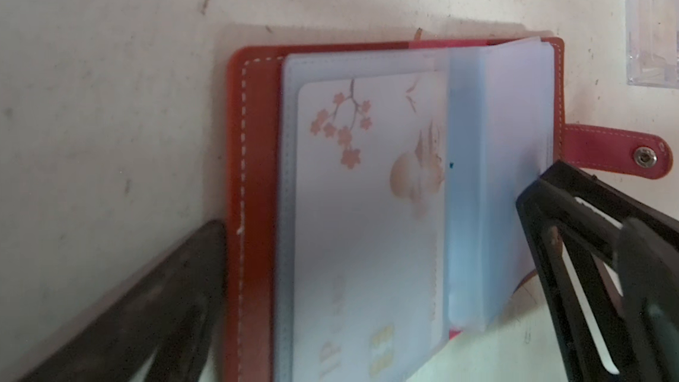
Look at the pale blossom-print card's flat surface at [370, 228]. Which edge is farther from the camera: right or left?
the right edge

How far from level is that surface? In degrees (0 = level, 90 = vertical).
2°

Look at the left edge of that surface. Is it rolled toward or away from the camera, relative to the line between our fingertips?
toward the camera

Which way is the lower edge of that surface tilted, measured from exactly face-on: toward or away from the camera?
away from the camera

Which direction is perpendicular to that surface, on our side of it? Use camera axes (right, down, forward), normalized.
[0.54, 0.31, -0.79]

